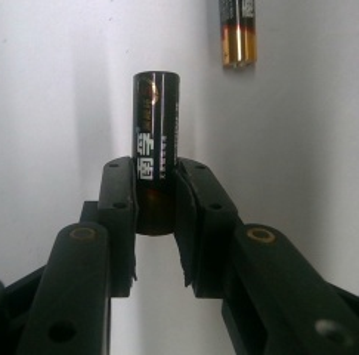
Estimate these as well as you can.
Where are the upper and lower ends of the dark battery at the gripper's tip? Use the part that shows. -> (156, 71) and (156, 234)
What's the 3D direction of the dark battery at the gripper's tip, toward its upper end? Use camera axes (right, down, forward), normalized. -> x=0.03, y=-0.92, z=-0.38
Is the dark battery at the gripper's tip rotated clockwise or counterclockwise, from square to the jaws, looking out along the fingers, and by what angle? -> 2 degrees counterclockwise.
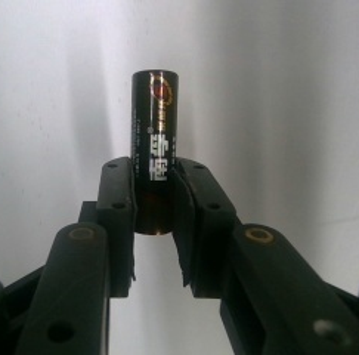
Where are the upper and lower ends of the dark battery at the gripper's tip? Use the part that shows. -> (158, 70) and (152, 234)
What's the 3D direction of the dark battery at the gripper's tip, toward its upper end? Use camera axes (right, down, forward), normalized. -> x=0.05, y=-0.96, z=-0.27
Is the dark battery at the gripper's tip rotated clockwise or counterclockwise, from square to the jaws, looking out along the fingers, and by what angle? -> 0 degrees.
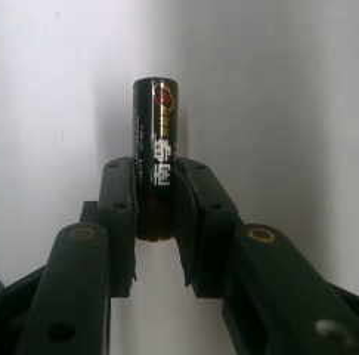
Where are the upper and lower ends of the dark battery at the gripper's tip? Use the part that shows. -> (152, 77) and (156, 240)
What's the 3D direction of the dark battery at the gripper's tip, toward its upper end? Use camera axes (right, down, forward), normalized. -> x=-0.02, y=-1.00, z=-0.09
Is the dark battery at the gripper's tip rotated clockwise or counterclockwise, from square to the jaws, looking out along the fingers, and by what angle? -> 2 degrees counterclockwise.
